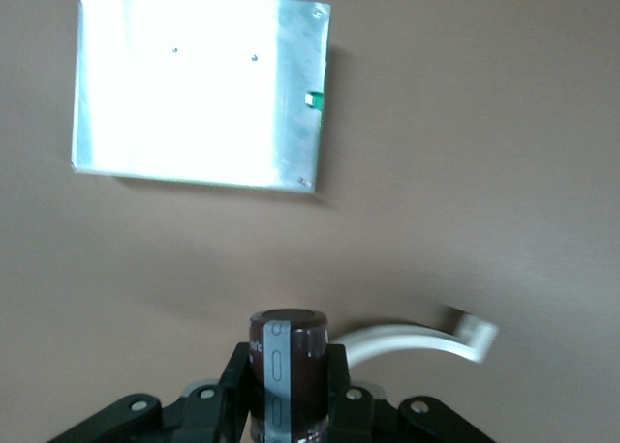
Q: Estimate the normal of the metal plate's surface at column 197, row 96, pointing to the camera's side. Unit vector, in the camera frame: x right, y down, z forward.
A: (0.01, 0.04, -1.00)
